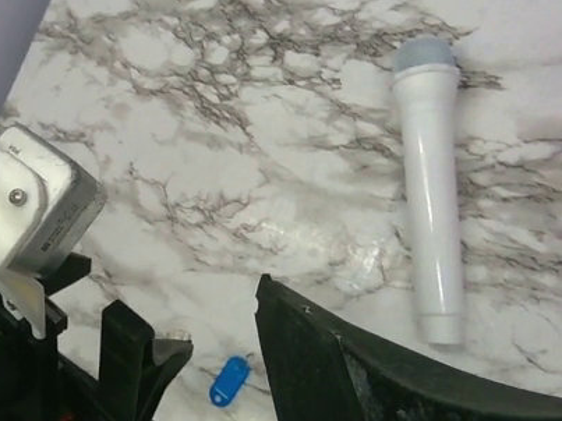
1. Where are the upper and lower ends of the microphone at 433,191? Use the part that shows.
425,36 and 440,345
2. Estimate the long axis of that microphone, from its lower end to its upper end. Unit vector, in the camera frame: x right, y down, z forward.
(-0.01, -0.98, 0.19)
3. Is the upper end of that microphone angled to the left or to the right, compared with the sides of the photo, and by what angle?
3 deg left
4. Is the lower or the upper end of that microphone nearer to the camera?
lower
